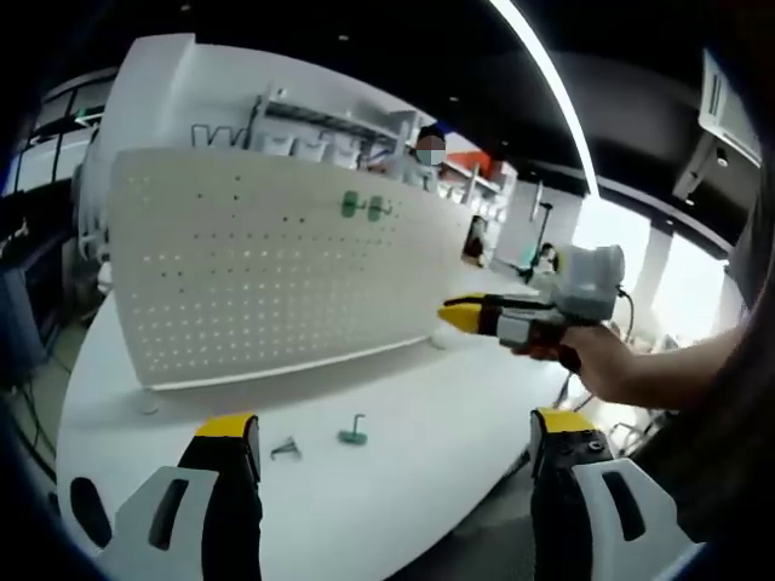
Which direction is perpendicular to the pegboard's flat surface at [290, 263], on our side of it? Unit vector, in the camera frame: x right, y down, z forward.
[0.61, 0.41, -0.68]
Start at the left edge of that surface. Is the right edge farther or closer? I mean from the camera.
Farther.
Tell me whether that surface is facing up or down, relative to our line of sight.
Down.
